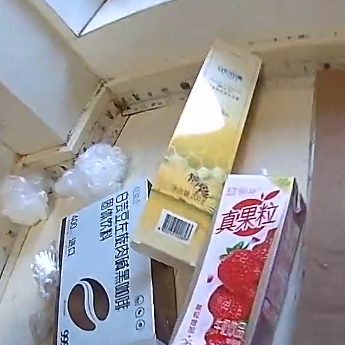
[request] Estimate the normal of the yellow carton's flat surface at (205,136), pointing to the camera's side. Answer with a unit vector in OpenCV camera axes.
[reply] x=0.30, y=-0.47, z=-0.83
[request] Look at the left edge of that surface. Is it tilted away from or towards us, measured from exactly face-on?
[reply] Towards.
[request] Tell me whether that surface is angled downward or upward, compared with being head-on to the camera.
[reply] Up.
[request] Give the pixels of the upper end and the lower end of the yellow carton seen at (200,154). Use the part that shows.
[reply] (239,48) and (164,262)
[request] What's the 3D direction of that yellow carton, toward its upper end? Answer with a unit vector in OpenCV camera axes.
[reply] x=0.29, y=-0.79, z=0.54
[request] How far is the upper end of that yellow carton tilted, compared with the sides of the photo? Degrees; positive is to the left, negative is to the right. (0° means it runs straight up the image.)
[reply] -19
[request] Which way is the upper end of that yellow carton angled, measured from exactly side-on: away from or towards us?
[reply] Away.
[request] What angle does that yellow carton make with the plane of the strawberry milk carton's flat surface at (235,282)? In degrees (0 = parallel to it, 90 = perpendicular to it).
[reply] 0 deg.
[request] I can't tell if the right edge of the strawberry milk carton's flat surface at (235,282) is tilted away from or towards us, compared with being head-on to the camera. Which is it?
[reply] Towards.
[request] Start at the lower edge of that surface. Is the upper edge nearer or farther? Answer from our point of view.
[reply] Farther.
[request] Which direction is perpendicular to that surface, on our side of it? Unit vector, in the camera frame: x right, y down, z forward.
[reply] x=-0.47, y=-0.61, z=-0.64
